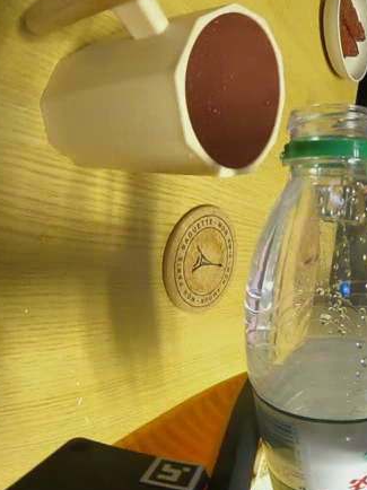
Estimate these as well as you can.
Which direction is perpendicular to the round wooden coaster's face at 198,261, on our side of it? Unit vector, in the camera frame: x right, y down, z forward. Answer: x=0.72, y=0.02, z=-0.69
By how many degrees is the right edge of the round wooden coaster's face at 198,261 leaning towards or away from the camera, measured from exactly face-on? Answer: away by 49 deg
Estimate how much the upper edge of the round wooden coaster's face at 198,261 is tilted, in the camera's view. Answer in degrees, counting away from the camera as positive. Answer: -4
